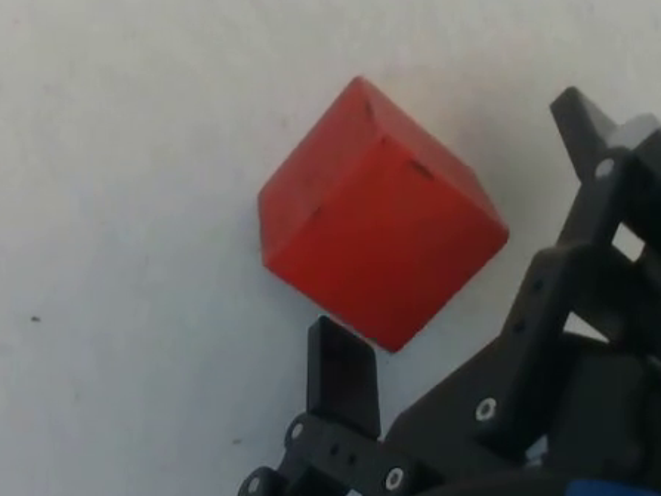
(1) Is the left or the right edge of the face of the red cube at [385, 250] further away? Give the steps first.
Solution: Normal (right, down, forward): x=0.12, y=0.42, z=-0.90
Result: Right.
